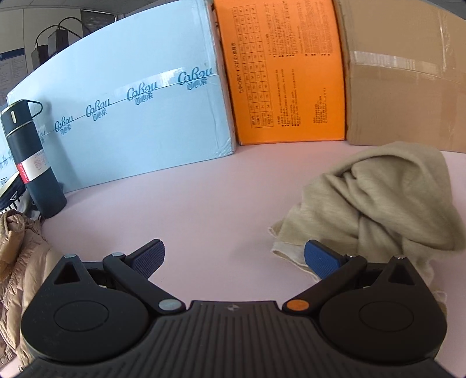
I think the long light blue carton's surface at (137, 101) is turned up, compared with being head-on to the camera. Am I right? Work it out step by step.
Normal (right, down, forward): x=0.08, y=0.50, z=-0.86
Result: No
